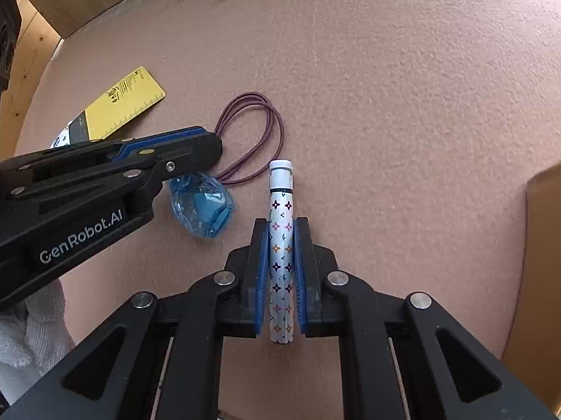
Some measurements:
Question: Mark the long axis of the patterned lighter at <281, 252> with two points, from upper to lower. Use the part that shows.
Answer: <281, 160> and <282, 343>

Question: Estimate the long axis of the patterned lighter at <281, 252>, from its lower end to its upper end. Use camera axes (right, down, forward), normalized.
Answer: x=-0.01, y=-0.99, z=0.11

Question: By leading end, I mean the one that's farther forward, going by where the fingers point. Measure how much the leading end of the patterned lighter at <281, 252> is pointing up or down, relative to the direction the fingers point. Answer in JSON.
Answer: {"direction": "up", "degrees": 58}

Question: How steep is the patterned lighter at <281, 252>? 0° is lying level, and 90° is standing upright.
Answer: 0 deg

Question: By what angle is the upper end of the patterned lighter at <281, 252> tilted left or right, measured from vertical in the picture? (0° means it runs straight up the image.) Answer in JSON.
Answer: {"direction": "left", "degrees": 1}

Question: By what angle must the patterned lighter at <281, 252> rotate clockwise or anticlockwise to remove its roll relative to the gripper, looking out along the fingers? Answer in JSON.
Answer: {"turn": "clockwise", "degrees": 1}

